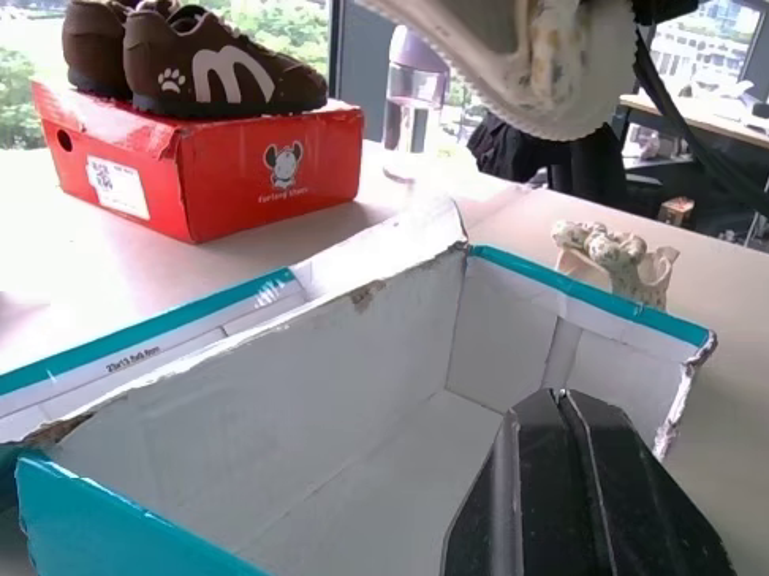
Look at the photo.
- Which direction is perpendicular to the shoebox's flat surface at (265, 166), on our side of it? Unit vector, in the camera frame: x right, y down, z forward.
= x=0.79, y=0.26, z=-0.55
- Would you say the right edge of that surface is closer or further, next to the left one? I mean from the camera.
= further
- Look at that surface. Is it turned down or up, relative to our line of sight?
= down
